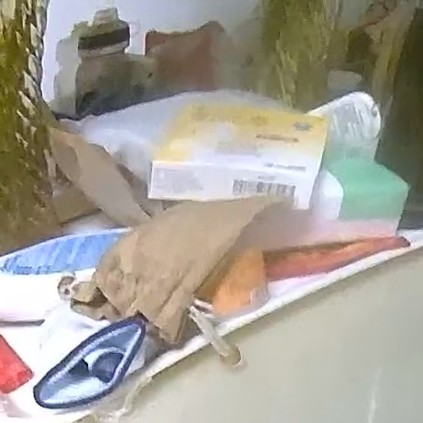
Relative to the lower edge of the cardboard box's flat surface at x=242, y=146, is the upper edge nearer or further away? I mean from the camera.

further away

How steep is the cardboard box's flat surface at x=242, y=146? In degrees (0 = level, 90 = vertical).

10 deg

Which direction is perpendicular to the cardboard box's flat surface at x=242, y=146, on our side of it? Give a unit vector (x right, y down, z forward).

x=0.06, y=-0.84, z=-0.54

